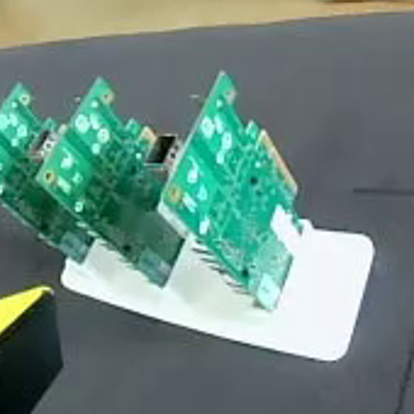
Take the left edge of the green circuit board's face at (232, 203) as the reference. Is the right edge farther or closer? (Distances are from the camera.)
farther
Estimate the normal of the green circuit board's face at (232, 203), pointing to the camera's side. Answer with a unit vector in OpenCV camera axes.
x=0.83, y=0.12, z=-0.54
